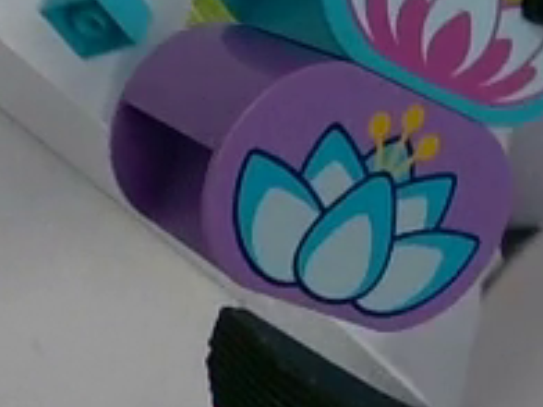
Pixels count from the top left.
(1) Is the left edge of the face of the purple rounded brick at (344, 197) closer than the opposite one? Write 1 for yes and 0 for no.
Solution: 1
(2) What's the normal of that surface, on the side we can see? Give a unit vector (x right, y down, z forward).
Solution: [0.54, 0.32, -0.77]
